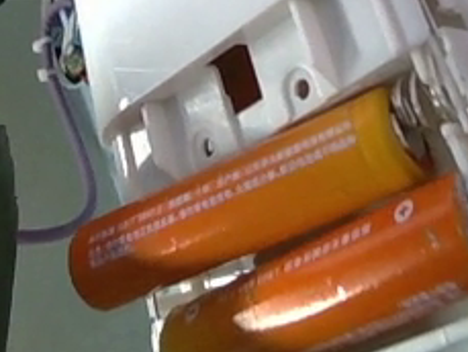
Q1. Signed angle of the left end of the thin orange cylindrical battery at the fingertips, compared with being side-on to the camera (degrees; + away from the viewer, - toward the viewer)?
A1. 37

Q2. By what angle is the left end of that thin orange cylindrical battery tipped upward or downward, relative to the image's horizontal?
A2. 24° down

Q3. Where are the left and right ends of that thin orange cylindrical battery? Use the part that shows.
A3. (72, 280) and (411, 130)

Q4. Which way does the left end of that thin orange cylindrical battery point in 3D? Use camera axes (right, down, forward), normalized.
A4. x=-0.75, y=0.33, z=0.57

